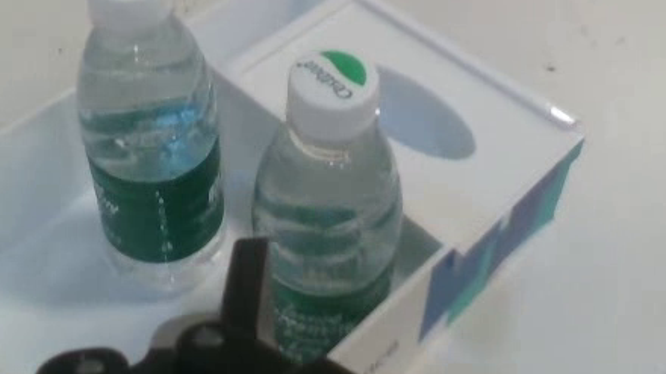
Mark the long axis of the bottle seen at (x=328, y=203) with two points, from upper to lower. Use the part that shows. (x=331, y=51) and (x=325, y=362)
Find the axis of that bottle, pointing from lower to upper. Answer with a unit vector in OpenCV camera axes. (0.02, -0.78, -0.63)
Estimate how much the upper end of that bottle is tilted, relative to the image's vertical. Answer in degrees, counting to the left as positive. -1
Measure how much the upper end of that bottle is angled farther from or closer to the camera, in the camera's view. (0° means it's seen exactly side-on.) Closer by 41°
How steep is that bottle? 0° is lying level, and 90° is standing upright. 78°
